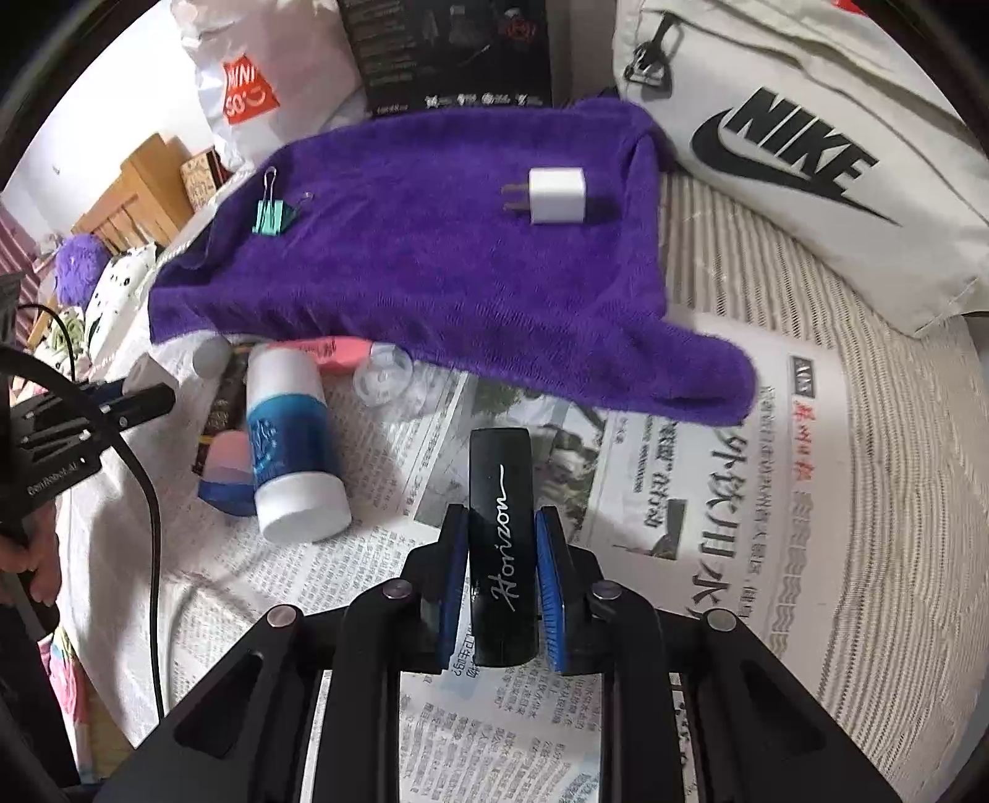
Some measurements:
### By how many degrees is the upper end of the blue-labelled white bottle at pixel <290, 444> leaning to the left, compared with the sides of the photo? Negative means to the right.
7

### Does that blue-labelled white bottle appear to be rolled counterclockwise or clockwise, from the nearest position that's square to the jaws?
CCW

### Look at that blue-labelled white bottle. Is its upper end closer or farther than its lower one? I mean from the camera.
farther

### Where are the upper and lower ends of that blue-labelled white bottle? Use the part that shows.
<283, 345> and <306, 542>

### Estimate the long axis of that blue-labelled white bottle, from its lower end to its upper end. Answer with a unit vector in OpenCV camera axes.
x=-0.36, y=-0.81, z=0.46

